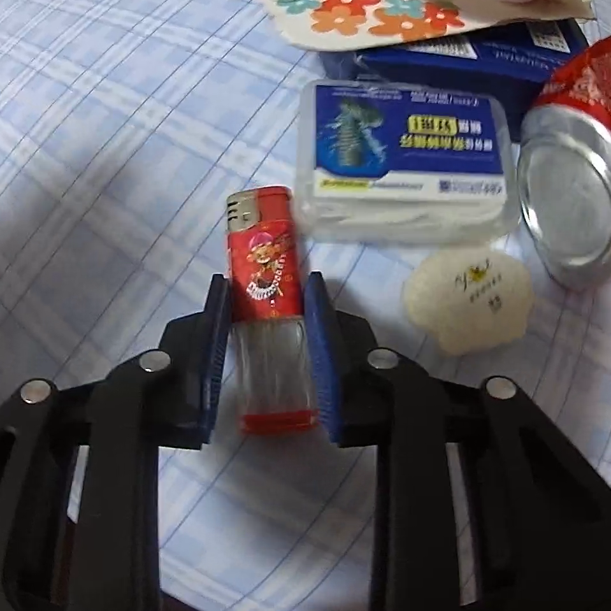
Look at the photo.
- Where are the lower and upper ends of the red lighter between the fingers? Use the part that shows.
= 281,433 and 260,188
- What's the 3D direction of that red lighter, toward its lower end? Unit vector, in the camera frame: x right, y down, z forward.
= (0.11, 0.99, -0.11)
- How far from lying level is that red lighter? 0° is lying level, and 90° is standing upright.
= 6°
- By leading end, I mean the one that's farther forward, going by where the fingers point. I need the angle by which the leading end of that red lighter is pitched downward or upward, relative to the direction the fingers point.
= up by 52°
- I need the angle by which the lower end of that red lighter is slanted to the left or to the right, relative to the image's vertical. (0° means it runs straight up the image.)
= right by 5°
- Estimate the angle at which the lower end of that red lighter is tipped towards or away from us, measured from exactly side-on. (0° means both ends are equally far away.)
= towards by 6°
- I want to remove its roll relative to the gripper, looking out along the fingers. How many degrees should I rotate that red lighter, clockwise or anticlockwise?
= turn it clockwise by 6°
